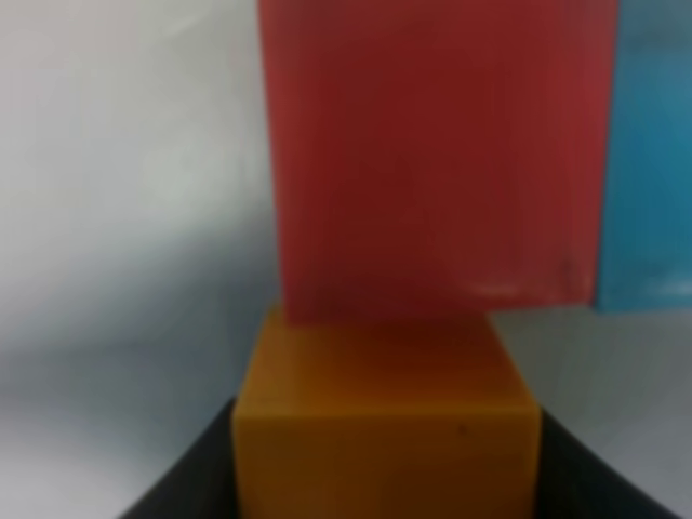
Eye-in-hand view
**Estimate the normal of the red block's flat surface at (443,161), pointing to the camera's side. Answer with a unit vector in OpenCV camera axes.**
x=0.02, y=0.23, z=-0.97

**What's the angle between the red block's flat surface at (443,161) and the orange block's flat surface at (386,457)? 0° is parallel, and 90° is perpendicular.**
0°

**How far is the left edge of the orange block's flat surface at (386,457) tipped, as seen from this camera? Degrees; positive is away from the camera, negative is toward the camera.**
-5

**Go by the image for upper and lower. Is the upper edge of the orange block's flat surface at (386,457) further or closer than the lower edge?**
closer

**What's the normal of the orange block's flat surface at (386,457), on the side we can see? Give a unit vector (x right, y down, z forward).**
x=0.02, y=0.23, z=-0.97

